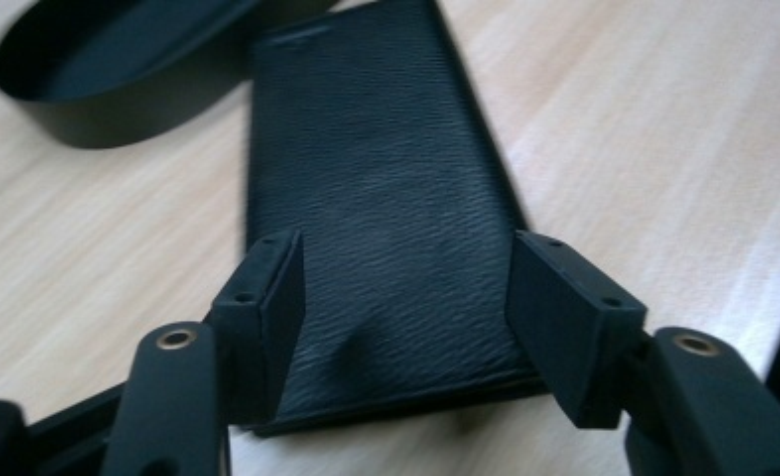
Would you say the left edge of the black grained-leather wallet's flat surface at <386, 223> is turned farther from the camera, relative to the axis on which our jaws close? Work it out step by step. Normal (right, down, forward): [-0.16, -0.51, -0.84]
Line between the fingertips: [1.00, 0.00, 0.06]
Result: yes
